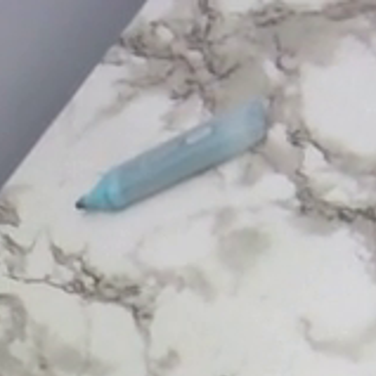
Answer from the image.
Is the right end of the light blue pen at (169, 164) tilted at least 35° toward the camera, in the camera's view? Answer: No
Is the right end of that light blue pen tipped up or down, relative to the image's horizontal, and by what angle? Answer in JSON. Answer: {"direction": "up", "degrees": 26}
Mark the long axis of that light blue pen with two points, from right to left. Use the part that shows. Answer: (269, 115) and (77, 209)
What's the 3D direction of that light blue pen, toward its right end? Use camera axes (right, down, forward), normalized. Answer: x=0.86, y=-0.36, z=-0.36
